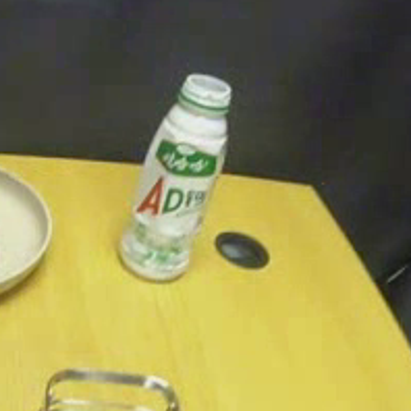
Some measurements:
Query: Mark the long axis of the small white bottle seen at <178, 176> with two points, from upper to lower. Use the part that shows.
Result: <208, 75> and <146, 278>
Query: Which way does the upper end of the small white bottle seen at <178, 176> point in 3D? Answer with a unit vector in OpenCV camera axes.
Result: [0.28, -0.86, -0.42]
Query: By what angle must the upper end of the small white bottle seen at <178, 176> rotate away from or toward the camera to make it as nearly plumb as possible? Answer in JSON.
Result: {"turn": "toward", "degrees": 5}
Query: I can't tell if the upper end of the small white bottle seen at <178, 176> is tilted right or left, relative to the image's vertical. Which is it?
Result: right
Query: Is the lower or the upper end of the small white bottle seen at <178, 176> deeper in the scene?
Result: the lower end
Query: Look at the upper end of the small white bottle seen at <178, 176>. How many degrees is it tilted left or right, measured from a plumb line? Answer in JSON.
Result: {"direction": "left", "degrees": 1}
